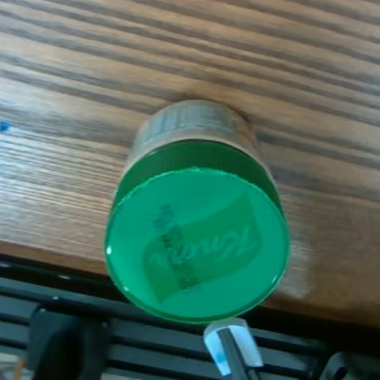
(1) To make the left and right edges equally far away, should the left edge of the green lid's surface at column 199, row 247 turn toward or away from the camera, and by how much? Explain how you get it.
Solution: Normal (right, down, forward): x=-0.01, y=0.45, z=-0.89
Result: 0 degrees
